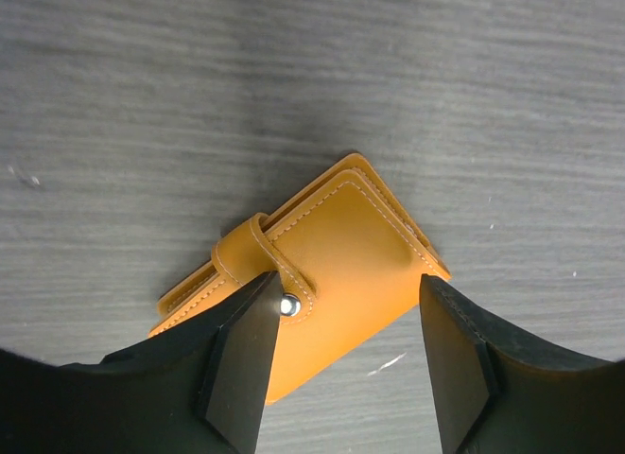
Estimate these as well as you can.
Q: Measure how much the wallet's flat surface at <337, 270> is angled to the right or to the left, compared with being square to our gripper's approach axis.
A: 13° to the right
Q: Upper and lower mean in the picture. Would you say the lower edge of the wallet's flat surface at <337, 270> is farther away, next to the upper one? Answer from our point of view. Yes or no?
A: yes
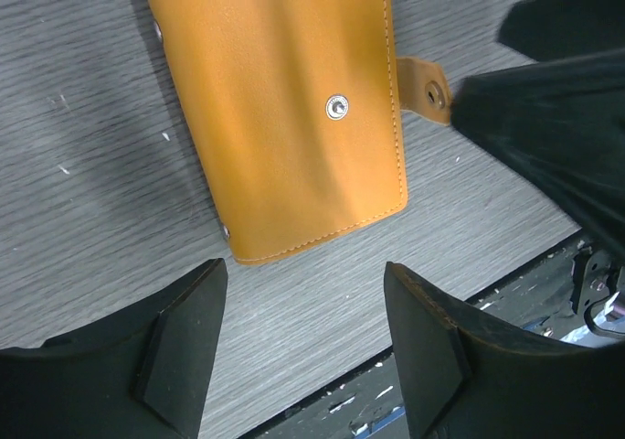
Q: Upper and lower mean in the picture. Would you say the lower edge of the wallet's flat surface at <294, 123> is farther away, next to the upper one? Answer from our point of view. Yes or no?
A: yes
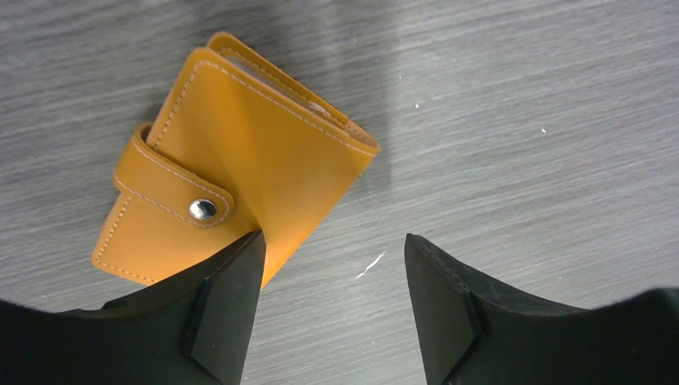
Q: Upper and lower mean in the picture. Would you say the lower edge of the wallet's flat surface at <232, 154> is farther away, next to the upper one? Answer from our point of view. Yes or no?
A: yes
